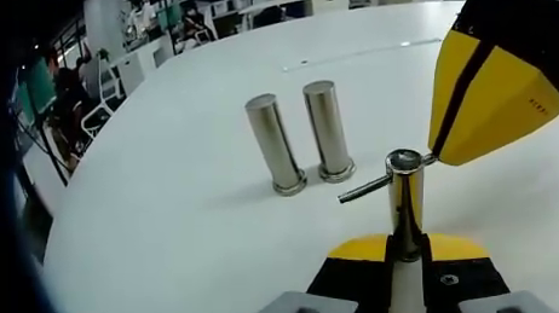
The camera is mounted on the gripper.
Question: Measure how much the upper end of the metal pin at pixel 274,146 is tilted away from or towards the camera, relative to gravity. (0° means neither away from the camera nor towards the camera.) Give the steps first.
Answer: Ends: upper 256,97; lower 295,194
Axis, lower to upper (right, down, forward): (-0.33, -0.76, -0.56)
Up: (-0.29, -0.77, -0.57)
Result: Away from the camera by 1 deg

